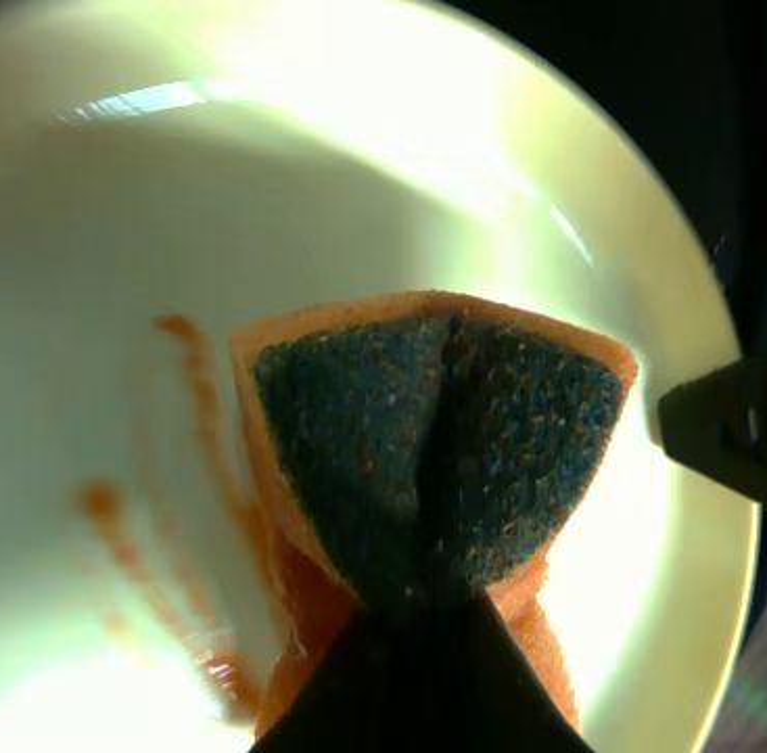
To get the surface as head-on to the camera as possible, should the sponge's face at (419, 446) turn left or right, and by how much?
turn it 3 degrees left
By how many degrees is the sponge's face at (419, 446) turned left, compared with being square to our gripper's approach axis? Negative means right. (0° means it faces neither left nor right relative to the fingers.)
-4
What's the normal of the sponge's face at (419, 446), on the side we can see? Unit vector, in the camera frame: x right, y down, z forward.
x=0.00, y=-0.12, z=-0.99
